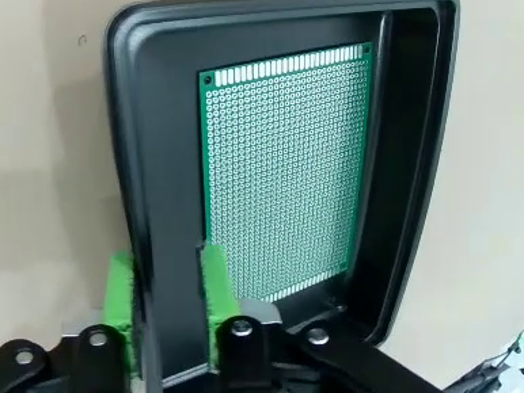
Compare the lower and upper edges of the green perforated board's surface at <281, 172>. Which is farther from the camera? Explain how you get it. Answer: Normal (right, down, forward): x=0.55, y=0.44, z=-0.72
Result: Lower.
